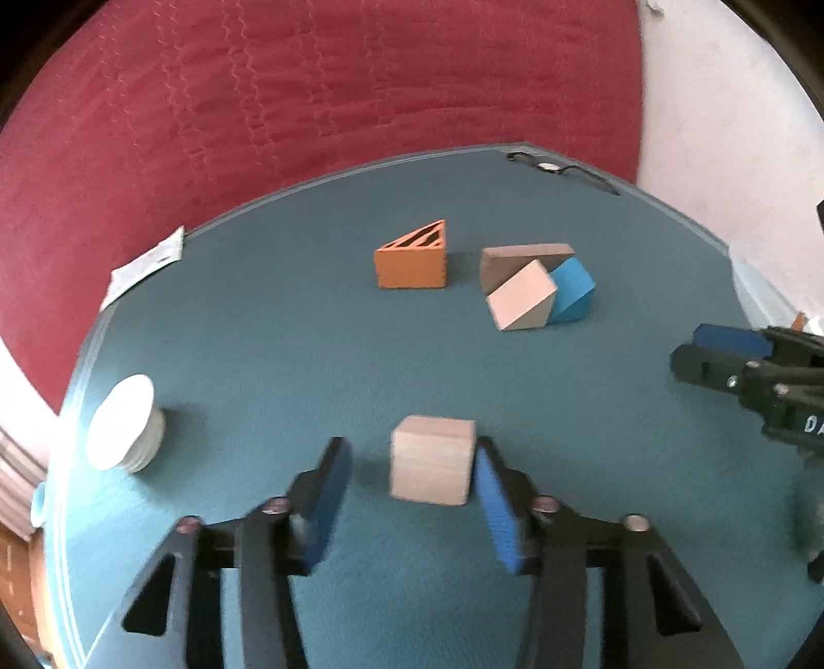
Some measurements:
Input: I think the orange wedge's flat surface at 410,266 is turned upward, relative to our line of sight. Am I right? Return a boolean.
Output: false
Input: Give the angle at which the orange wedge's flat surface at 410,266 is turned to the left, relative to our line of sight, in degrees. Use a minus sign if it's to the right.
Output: 6
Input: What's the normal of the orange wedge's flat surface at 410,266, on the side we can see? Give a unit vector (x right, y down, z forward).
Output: [-0.08, 0.71, -0.70]
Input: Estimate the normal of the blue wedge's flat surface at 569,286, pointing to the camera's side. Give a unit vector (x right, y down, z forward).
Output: [-0.72, -0.36, -0.59]
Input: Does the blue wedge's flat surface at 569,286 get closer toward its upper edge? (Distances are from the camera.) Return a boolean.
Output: false
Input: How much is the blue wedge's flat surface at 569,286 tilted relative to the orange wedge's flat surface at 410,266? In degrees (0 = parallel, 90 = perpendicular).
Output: 78°
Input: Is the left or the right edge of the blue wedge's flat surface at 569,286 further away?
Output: left
